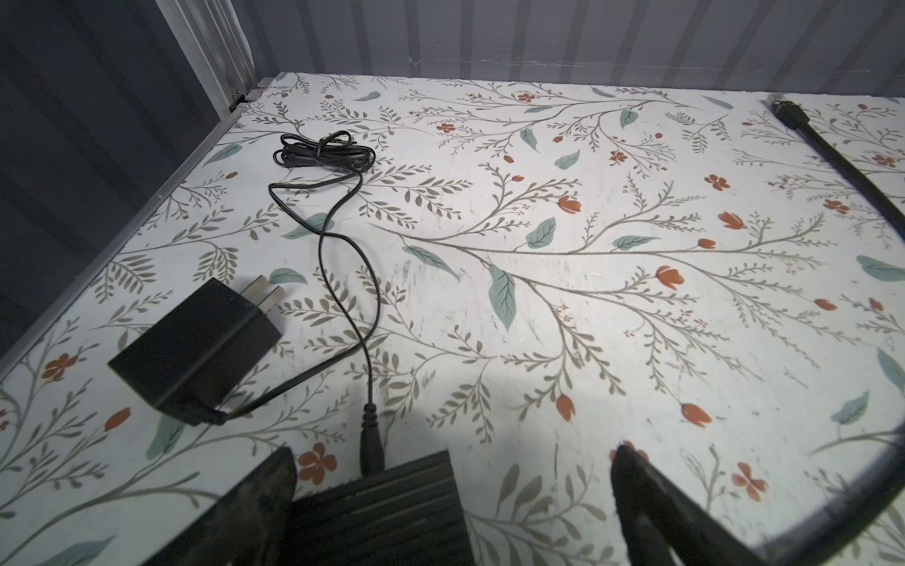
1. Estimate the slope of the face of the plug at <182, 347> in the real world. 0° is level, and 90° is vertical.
2 degrees
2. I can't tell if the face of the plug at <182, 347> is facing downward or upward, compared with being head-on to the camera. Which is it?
up
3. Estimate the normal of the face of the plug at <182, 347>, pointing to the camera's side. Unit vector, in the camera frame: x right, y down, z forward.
(0.04, -0.59, -0.81)
